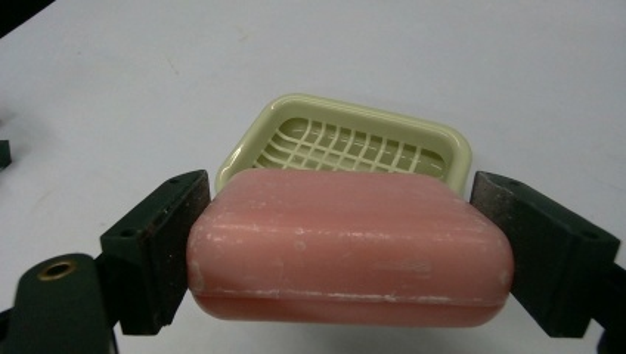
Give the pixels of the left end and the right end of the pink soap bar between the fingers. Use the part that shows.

x=186, y=263 and x=513, y=266

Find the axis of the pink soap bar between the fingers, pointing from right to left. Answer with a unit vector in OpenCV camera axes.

(-1.00, -0.01, -0.01)

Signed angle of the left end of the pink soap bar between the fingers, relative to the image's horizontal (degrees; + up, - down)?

1

